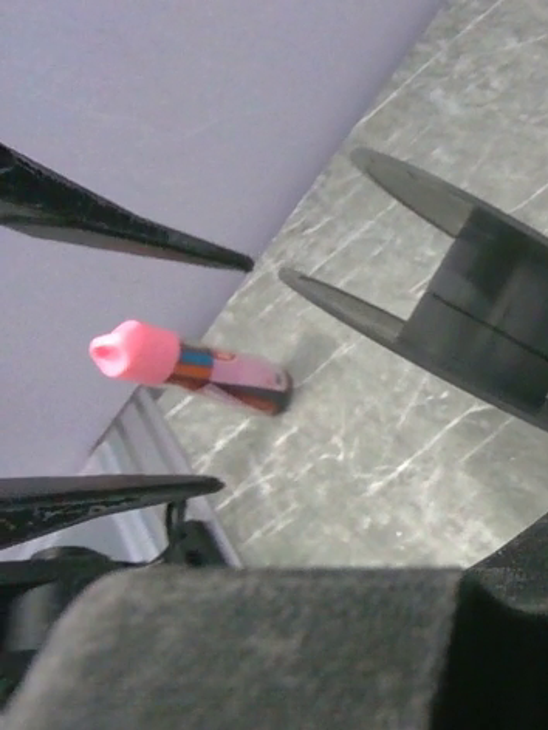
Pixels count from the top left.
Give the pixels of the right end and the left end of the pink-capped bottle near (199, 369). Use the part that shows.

(292, 393) and (92, 340)

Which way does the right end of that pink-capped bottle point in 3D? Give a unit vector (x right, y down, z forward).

(0.82, 0.28, 0.50)

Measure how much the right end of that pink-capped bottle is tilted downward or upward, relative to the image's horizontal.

15 degrees down

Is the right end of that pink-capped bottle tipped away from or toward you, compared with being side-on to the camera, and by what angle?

26 degrees away

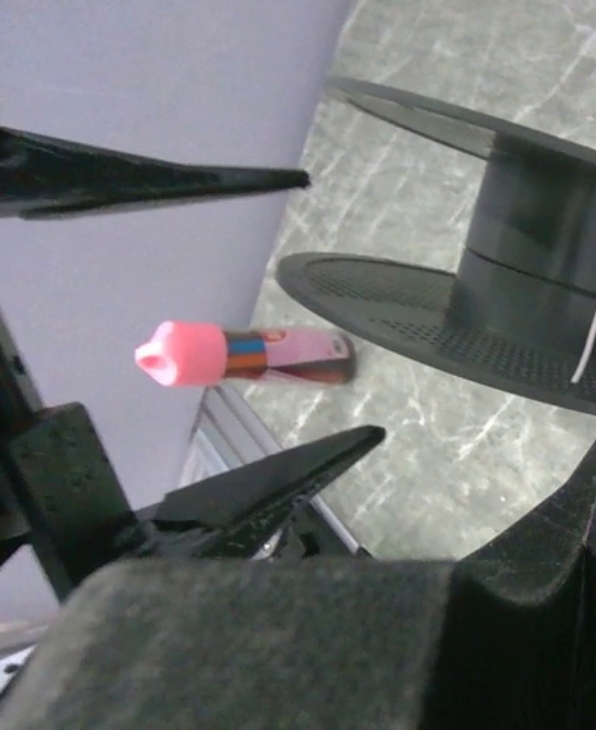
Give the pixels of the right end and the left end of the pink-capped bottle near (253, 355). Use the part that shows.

(355, 357) and (136, 353)

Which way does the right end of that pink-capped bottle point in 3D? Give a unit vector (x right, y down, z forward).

(0.88, 0.01, 0.47)

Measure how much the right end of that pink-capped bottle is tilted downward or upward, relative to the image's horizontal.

1 degree down

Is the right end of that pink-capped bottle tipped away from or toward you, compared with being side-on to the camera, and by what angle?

25 degrees away

